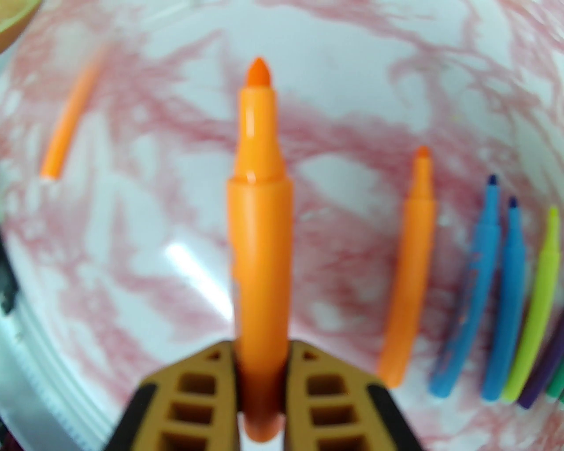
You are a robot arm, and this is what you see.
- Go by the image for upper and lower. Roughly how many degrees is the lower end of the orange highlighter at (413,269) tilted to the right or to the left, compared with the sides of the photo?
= to the left by 9 deg
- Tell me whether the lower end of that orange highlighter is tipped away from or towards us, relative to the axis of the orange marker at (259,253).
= towards us
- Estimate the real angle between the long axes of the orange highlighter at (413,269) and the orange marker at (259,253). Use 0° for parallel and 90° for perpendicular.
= 14 deg
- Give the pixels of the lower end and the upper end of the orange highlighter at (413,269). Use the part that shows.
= (383,387) and (423,146)
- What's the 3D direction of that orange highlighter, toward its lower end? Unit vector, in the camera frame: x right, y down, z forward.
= [-0.12, 0.99, 0.02]
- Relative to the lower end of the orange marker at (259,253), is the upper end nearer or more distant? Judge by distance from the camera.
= nearer
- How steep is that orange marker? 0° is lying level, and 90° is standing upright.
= 12 deg
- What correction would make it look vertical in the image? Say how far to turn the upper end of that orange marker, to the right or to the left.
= turn it to the right by 1 deg
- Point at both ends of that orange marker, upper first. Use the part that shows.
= (257,58) and (263,441)
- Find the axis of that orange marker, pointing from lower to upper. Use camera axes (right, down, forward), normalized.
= [0.00, -0.97, -0.22]
